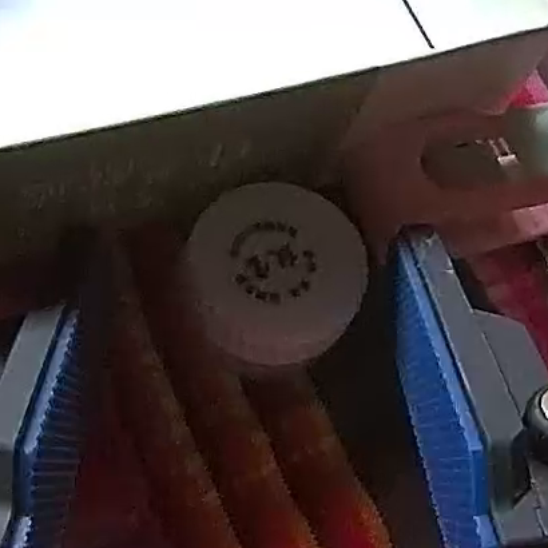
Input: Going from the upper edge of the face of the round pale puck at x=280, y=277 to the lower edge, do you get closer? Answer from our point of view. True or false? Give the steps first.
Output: Normal (right, down, forward): (0.22, -0.37, -0.90)
Result: true
